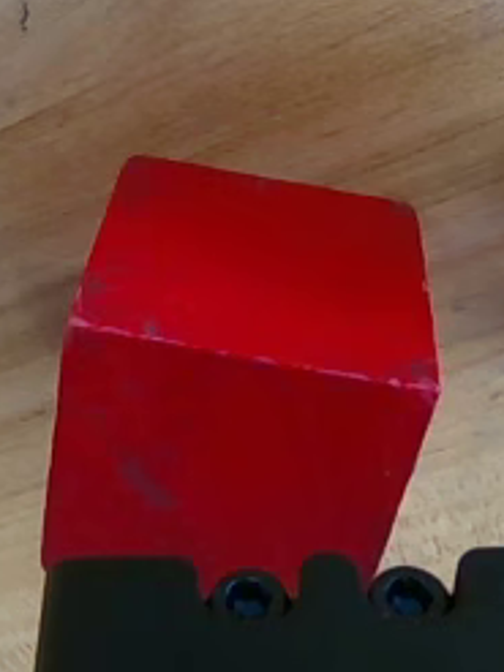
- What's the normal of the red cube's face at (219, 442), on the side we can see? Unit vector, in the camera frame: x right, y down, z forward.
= (-0.06, 0.55, -0.83)
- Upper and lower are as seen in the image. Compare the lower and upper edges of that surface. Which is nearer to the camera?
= upper
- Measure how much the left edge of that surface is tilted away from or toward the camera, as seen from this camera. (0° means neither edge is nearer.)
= 6 deg away
